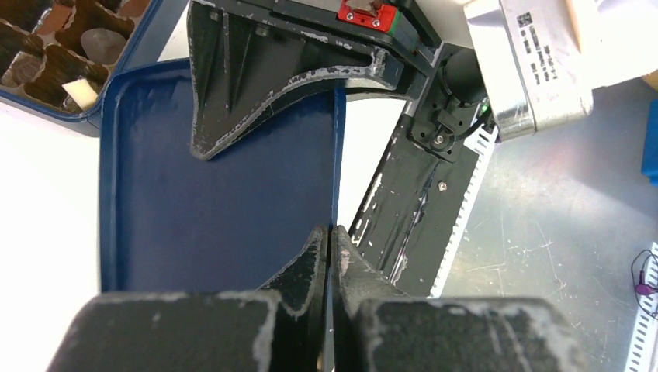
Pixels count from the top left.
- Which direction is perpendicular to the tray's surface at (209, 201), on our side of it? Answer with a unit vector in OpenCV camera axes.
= (-0.42, -0.03, -0.91)
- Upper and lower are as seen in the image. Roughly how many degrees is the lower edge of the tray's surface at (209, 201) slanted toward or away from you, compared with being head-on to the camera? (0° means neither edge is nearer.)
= 0°.
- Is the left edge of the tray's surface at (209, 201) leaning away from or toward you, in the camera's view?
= Away from me.
